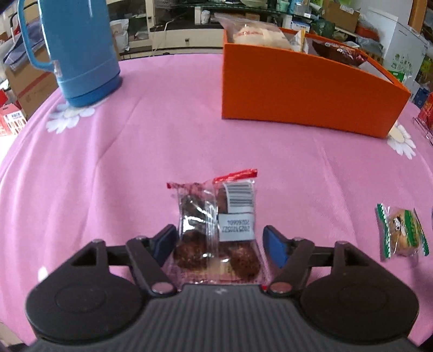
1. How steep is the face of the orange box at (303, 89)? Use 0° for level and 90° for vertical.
89°.
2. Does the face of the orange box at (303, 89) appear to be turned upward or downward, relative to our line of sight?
Down.
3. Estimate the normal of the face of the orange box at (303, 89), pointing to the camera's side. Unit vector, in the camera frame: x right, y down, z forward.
[-0.04, 0.81, -0.59]
